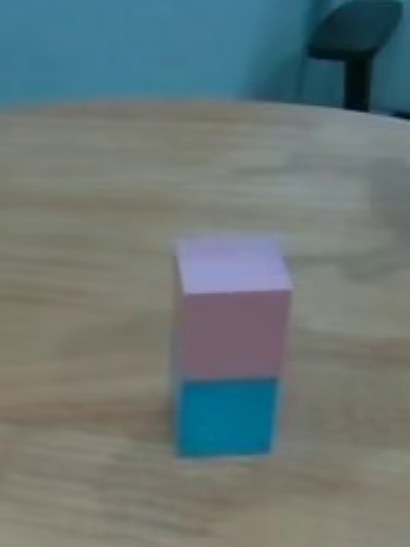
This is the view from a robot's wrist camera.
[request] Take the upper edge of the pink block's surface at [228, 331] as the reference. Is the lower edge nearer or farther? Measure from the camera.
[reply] Farther.
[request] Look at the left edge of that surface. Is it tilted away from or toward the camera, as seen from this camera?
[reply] Toward.
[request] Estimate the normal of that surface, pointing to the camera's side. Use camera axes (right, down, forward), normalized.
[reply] x=0.11, y=0.51, z=-0.85
